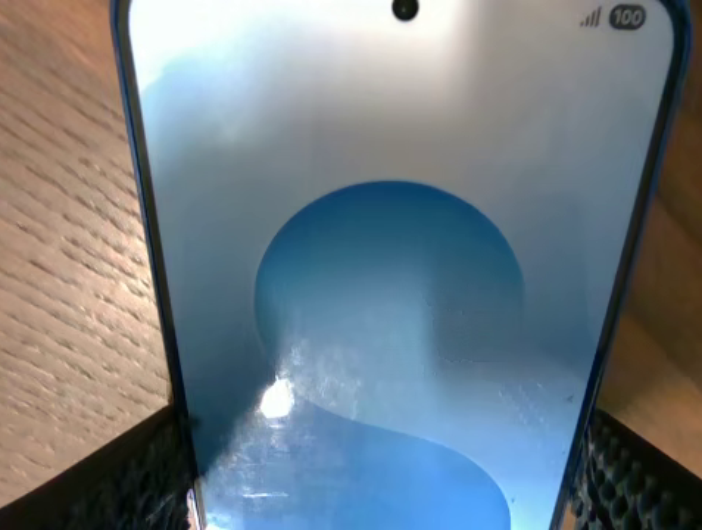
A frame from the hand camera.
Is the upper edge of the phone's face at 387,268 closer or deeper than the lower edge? closer
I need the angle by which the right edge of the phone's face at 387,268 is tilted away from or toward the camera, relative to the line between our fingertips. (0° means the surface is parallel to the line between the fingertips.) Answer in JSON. {"direction": "none", "degrees": 0}
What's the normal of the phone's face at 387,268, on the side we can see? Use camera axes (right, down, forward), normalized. (-0.07, 0.38, -0.92)
